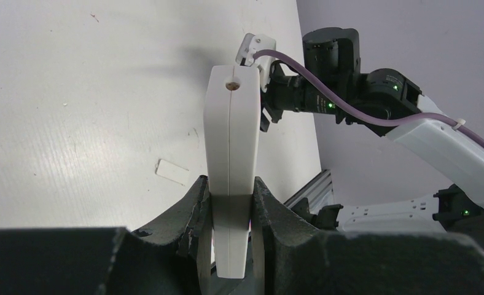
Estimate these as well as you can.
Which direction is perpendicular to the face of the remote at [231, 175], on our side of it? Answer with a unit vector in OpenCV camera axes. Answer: x=-0.03, y=0.63, z=-0.77
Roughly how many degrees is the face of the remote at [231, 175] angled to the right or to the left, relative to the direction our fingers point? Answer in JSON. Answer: {"direction": "left", "degrees": 3}
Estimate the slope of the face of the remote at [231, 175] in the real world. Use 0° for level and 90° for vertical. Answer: 64°
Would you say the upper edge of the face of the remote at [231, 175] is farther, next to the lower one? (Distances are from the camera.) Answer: no
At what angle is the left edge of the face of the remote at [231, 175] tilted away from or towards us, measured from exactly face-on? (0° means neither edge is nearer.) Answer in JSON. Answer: {"direction": "away", "degrees": 5}
